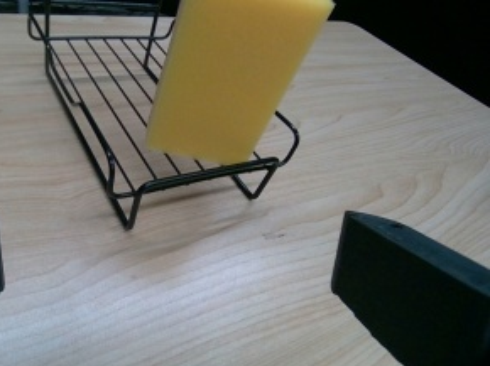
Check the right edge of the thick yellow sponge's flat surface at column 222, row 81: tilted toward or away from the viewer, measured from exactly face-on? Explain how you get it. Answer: Normal (right, down, forward): (0.16, 0.68, -0.72)
Result: away from the viewer
